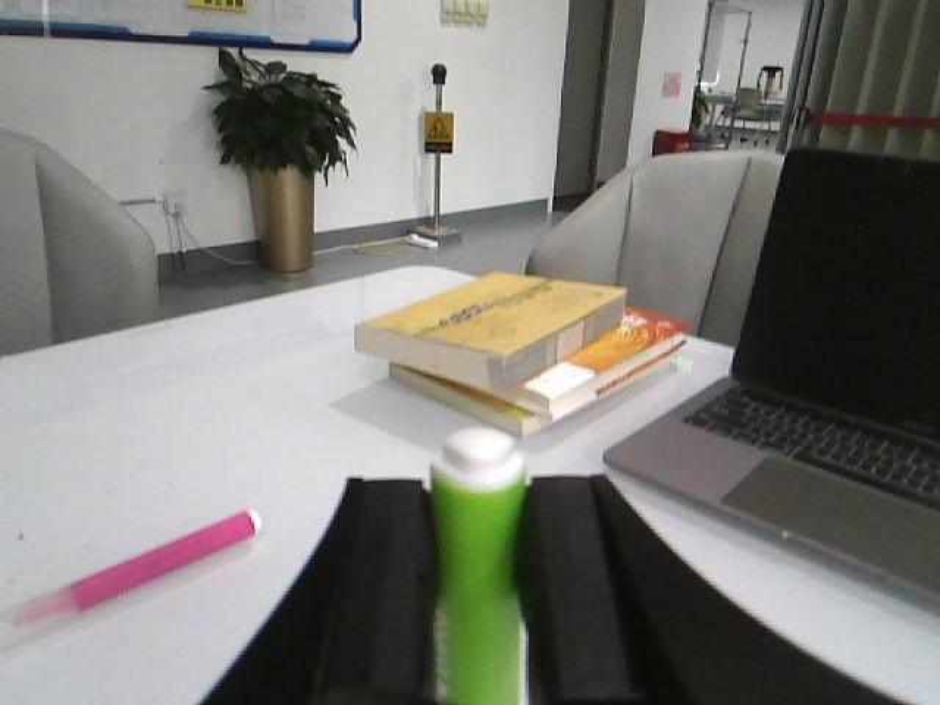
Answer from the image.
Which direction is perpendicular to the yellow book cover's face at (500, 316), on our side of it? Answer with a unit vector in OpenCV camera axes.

[-0.04, -0.94, -0.34]

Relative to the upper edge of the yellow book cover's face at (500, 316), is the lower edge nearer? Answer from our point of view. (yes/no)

yes

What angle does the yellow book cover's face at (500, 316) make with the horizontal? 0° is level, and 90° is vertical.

4°

